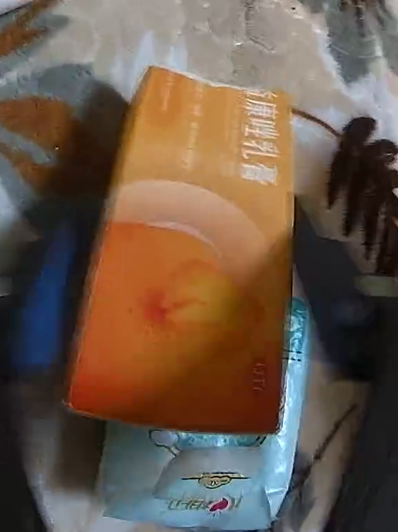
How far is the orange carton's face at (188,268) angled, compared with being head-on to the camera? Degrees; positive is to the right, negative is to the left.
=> 7
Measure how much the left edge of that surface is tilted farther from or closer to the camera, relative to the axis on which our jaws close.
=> 6° closer
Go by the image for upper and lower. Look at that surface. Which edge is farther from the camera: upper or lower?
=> upper
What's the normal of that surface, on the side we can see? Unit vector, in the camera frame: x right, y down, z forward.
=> x=0.14, y=-0.31, z=-0.94
